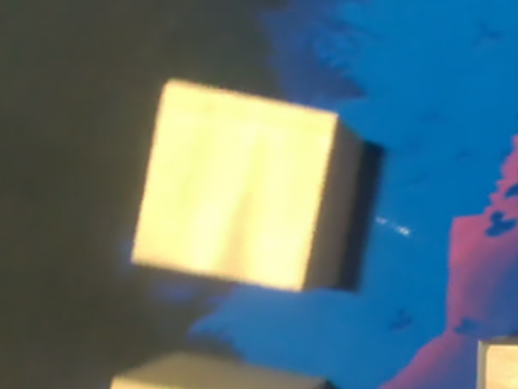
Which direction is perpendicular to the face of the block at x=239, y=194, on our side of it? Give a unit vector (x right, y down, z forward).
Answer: x=-0.29, y=-0.08, z=-0.96
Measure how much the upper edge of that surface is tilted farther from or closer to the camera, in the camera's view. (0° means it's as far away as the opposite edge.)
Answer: 5° farther from the camera
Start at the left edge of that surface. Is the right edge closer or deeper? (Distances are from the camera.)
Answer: Closer
